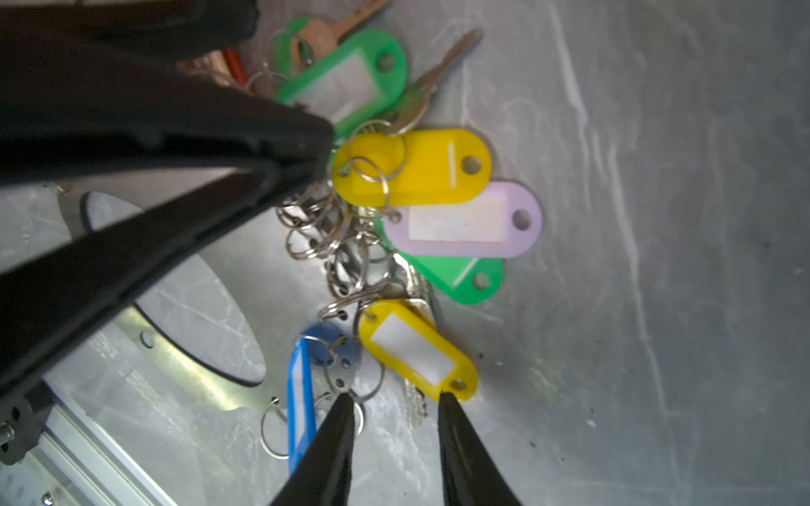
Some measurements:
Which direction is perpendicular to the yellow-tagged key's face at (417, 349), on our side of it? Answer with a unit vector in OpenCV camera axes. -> x=-0.16, y=0.24, z=-0.96
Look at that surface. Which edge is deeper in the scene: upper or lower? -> Lower.
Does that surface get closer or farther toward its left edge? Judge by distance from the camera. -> Farther.
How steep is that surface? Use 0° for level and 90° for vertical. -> 2°.
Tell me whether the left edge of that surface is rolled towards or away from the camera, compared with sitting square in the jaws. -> Away.
